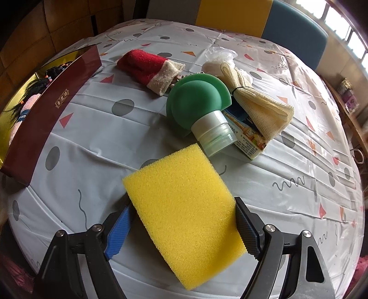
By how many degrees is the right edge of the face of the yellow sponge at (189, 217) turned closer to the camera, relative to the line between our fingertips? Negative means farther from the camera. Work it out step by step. Normal (right, down, forward): x=0.09, y=-0.46, z=-0.88
Line between the fingertips: x=1.00, y=0.00, z=0.01
Result: -5
